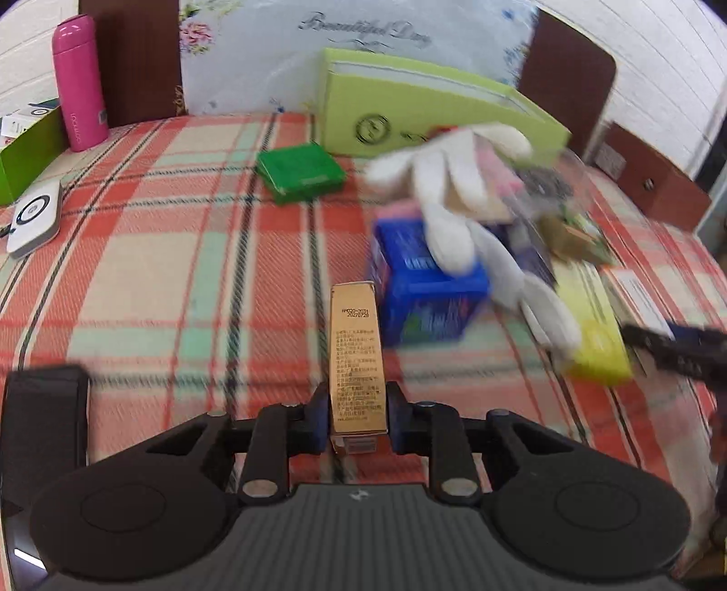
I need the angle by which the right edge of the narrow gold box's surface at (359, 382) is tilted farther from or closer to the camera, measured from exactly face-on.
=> 3° closer to the camera.
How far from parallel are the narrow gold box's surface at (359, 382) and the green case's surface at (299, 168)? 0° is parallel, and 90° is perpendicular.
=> 13°.
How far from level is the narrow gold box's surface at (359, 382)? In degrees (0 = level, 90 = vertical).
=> 12°.
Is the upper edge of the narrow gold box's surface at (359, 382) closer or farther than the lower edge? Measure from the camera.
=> Farther.
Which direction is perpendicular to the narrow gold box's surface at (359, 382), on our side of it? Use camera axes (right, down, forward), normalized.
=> x=-0.03, y=-0.66, z=-0.75
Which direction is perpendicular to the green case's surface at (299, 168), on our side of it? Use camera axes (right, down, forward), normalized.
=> x=0.17, y=-0.56, z=-0.81
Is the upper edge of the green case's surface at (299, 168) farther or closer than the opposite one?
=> Farther.
